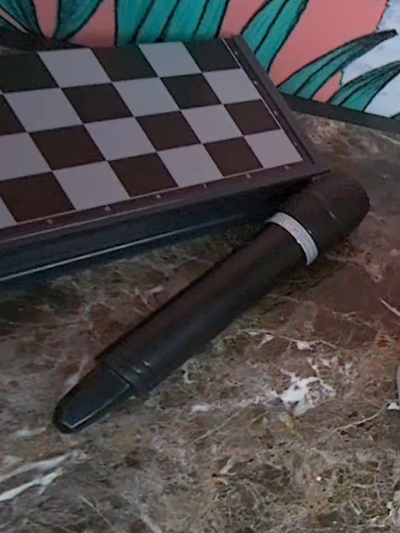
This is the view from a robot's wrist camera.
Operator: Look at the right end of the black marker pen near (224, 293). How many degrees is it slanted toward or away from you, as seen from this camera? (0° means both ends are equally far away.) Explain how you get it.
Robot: Ends: right (362, 186); left (53, 425)
Axis, left to right (right, down, forward): [0.73, -0.62, 0.29]
Result: away by 18°
